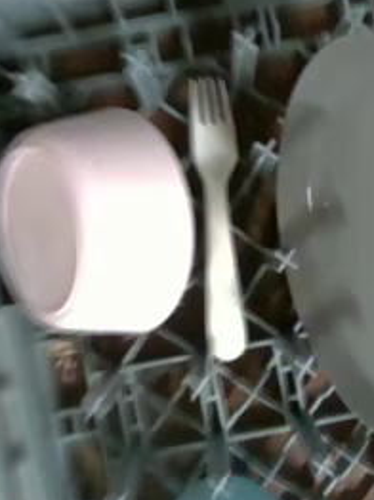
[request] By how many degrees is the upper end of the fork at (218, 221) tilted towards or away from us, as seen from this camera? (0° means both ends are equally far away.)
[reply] away from us by 3 deg
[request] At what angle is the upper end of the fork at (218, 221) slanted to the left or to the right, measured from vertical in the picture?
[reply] to the left by 4 deg
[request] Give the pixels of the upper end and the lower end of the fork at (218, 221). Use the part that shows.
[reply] (209, 78) and (228, 360)
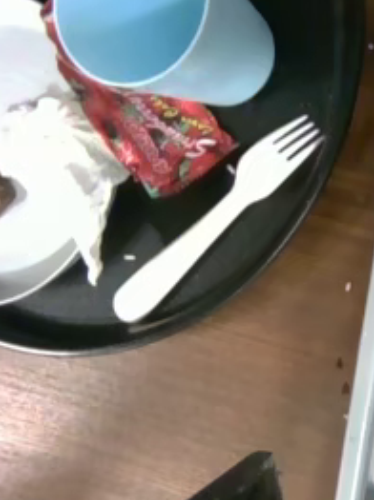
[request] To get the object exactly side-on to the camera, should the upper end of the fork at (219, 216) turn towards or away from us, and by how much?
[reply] turn it away from us by 22 deg
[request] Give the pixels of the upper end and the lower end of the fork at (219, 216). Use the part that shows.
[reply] (311, 122) and (119, 318)
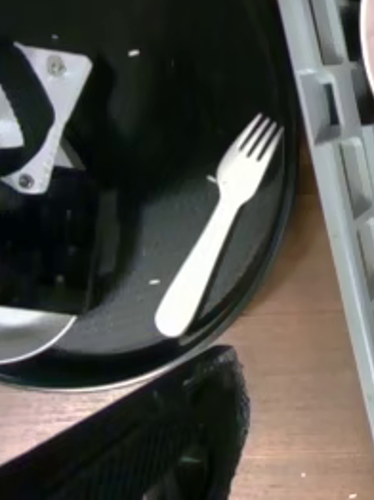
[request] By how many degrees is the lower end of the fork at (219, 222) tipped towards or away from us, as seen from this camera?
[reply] away from us by 31 deg
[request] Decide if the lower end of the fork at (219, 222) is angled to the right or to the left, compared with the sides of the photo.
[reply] to the left
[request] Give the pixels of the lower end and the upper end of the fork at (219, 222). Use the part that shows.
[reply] (166, 336) and (268, 118)
